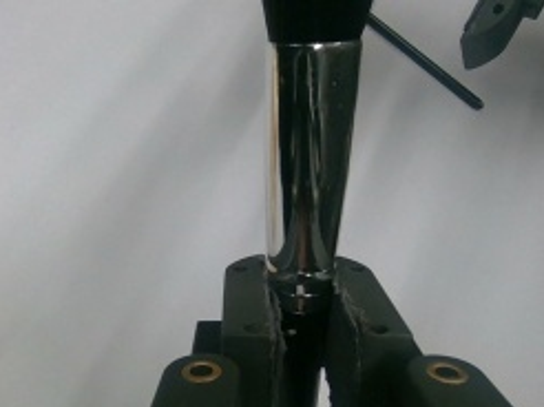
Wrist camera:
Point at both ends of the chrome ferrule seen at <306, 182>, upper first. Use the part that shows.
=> <316, 39> and <297, 313>
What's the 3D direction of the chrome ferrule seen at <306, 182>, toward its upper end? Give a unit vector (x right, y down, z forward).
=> (0.03, -0.94, -0.35)
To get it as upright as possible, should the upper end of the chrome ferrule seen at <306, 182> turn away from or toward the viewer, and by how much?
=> Turn it 33° toward the viewer
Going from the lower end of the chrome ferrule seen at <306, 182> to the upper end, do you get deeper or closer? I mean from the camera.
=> Closer
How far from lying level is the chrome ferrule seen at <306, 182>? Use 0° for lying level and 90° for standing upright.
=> 55°
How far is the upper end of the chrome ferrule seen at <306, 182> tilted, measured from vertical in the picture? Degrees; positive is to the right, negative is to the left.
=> 4
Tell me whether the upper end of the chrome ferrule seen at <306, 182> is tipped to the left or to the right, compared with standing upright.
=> Left
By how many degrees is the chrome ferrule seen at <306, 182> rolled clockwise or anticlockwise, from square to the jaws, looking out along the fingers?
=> 1° clockwise
